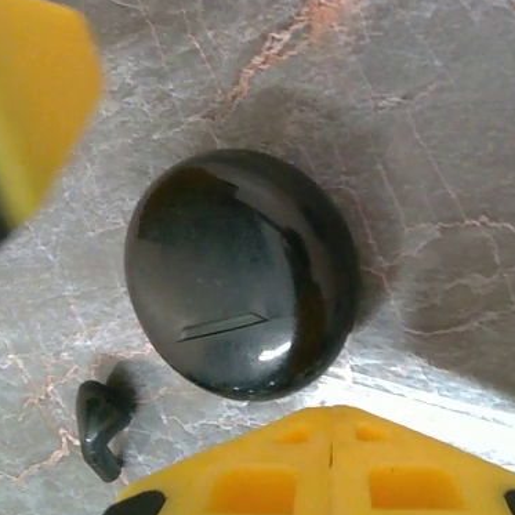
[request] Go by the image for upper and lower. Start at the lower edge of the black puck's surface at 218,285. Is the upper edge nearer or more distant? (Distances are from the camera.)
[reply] nearer
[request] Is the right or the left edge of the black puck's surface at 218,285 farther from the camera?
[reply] left
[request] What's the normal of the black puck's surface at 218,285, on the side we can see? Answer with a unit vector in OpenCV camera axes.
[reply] x=-0.52, y=0.23, z=-0.83
